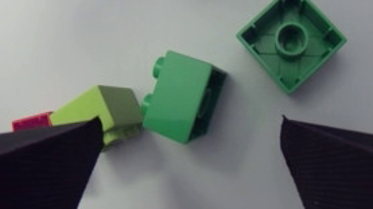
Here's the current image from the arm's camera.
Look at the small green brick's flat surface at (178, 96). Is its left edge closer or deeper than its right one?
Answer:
Deeper.
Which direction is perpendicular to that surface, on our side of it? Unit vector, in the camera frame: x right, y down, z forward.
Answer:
(-0.29, 0.01, -0.96)
